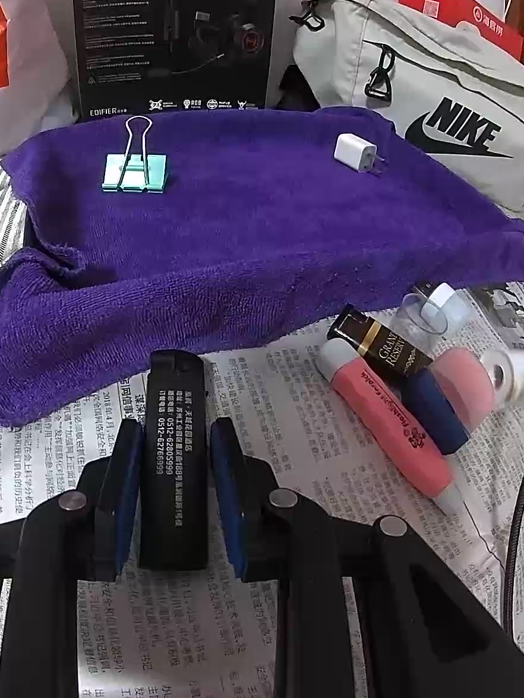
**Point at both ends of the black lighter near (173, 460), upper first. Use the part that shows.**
(177, 350) and (170, 570)

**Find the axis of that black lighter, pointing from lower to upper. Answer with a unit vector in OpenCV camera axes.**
(-0.11, -0.80, 0.58)

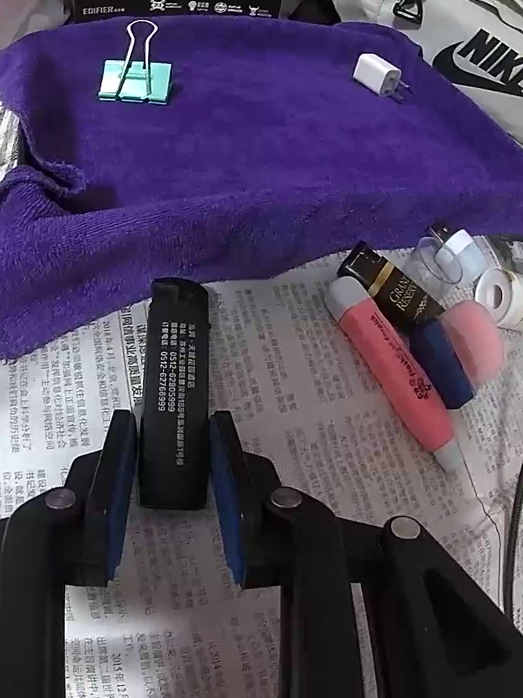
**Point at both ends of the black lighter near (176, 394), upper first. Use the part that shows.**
(177, 278) and (175, 510)

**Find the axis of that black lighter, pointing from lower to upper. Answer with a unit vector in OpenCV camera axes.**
(-0.09, -0.91, 0.41)

